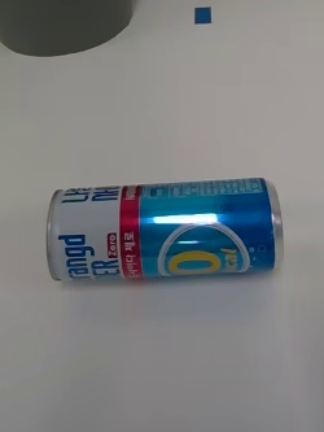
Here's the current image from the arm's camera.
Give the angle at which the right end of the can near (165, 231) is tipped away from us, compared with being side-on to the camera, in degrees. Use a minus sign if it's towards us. -4
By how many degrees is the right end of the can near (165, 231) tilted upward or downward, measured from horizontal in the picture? Up by 2 degrees
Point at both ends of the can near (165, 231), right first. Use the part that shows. (282, 226) and (47, 236)
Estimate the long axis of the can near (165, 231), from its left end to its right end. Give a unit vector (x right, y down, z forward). x=1.00, y=-0.04, z=-0.06
